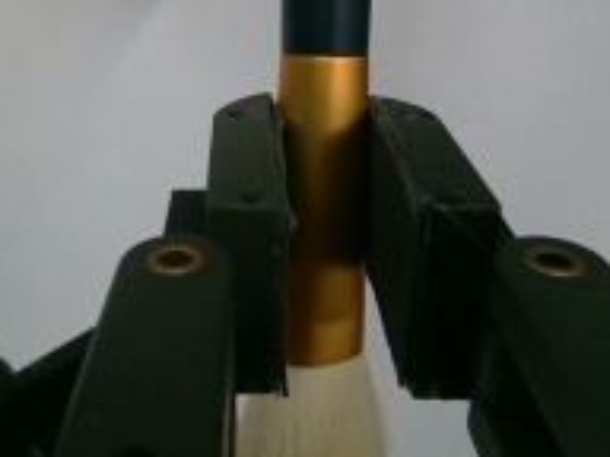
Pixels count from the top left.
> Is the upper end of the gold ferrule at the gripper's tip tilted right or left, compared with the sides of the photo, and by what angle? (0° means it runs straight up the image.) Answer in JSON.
{"direction": "right", "degrees": 1}
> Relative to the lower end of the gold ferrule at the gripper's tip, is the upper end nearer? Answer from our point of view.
Yes.
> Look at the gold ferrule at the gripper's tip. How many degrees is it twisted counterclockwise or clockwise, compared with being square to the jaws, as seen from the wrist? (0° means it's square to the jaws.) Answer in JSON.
{"direction": "none", "degrees": 0}
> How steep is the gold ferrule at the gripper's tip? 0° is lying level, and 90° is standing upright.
38 deg.
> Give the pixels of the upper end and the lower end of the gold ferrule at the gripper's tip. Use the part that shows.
<332, 55> and <324, 366>
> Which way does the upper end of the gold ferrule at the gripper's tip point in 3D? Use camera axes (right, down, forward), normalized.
[0.02, -0.93, -0.37]
